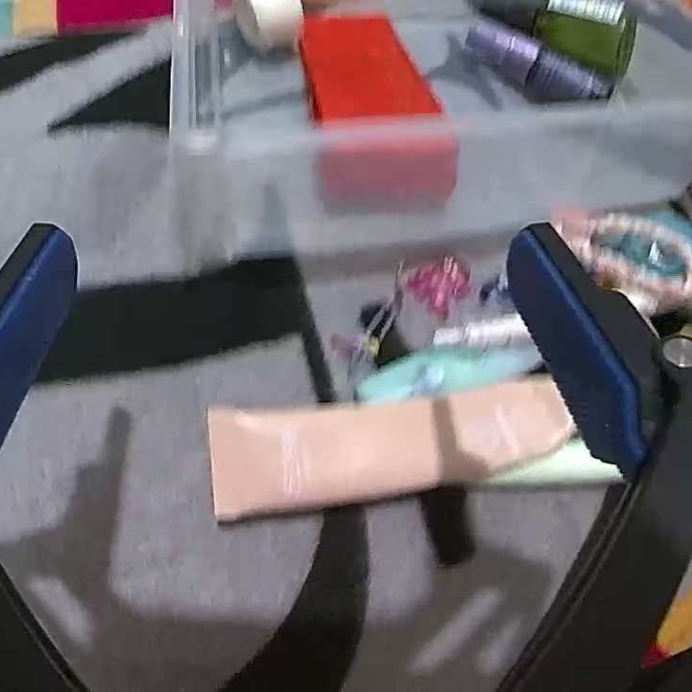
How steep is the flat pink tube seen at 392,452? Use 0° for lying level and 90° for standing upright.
4°.
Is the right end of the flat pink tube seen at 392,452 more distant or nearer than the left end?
More distant.
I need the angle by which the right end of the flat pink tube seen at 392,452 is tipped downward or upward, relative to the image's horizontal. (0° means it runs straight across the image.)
Up by 10°.
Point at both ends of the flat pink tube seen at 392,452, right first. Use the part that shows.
571,408 and 209,471
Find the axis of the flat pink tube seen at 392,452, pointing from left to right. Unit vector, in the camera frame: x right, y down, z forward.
(0.95, -0.09, 0.29)
